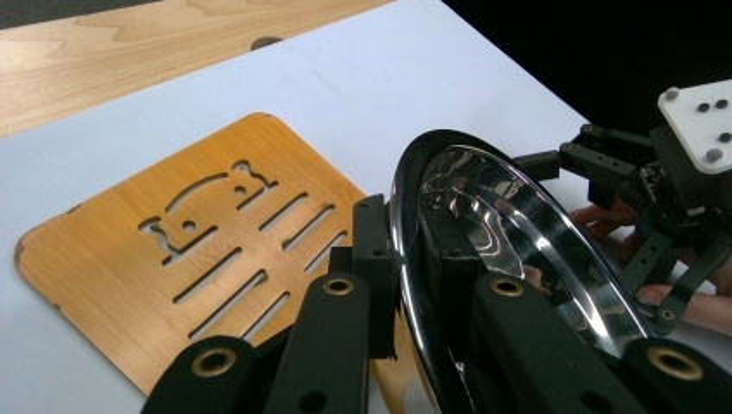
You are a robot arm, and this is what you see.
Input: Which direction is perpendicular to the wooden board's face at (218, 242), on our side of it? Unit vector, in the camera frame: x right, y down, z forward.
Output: x=0.40, y=-0.53, z=-0.75
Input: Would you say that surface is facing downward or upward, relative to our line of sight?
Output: Up.
